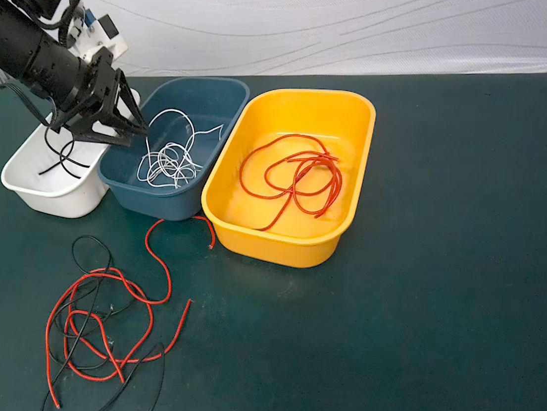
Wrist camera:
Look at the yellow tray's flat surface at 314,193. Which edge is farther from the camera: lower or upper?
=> upper
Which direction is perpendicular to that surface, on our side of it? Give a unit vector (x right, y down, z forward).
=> [-0.02, -0.67, -0.75]
